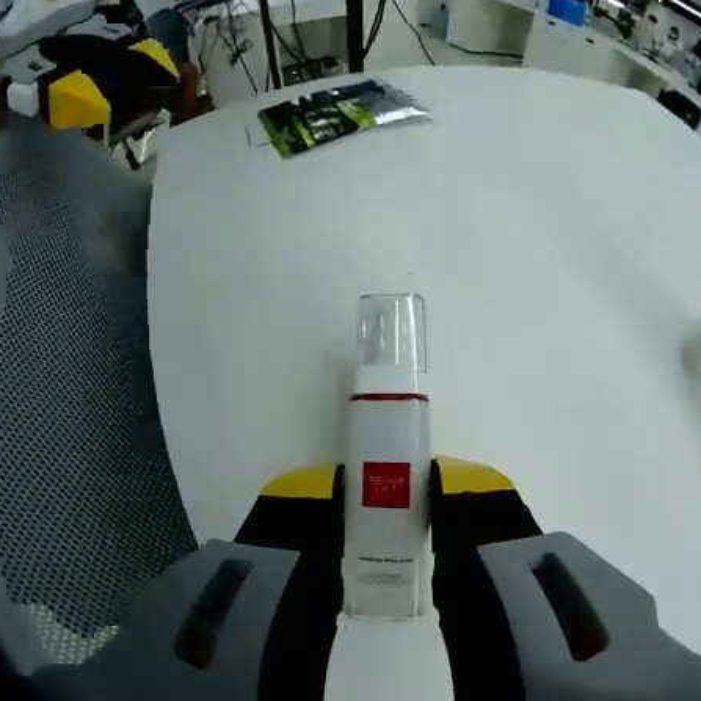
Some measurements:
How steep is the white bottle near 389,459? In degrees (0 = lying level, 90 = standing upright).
6°
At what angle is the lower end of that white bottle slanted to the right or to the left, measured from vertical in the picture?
0°
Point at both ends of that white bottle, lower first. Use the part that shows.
387,618 and 389,295
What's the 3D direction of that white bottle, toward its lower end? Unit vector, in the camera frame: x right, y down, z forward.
x=-0.05, y=0.95, z=-0.30
